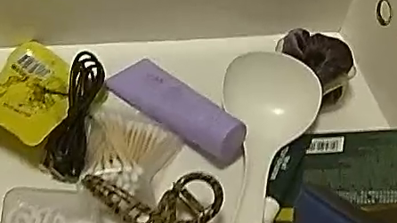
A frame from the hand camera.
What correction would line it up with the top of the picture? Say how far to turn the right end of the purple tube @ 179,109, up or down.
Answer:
Turn it 35 degrees up
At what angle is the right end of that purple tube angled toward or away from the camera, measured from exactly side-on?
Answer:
35 degrees toward
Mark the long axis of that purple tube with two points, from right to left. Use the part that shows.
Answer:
241,152 and 117,65
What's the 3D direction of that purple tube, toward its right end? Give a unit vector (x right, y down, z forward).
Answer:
x=0.69, y=0.47, z=-0.55
